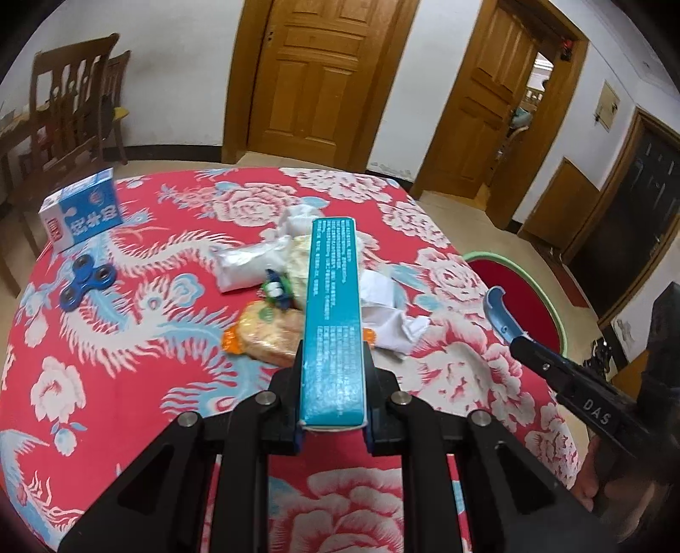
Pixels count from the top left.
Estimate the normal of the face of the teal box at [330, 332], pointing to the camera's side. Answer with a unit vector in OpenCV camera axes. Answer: [-0.03, -0.61, -0.80]
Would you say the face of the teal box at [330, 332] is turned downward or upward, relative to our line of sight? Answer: upward
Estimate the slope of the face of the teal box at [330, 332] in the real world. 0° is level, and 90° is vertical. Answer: 17°
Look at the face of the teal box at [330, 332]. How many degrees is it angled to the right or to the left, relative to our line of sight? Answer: 4° to the left
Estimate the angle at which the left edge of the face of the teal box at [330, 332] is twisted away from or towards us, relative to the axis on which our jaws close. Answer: 3° away from us
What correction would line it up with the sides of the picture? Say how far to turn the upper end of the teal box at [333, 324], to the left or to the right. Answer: turn it 1° to the left
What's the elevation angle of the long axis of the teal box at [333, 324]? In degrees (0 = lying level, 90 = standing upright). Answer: 8°
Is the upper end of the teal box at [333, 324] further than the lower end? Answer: yes
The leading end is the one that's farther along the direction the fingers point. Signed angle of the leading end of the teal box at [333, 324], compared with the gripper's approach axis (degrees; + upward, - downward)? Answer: 39
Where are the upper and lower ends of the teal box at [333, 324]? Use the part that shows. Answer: [334, 217] and [332, 430]
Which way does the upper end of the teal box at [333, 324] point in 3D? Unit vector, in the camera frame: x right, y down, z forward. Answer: [-0.01, -0.80, 0.60]
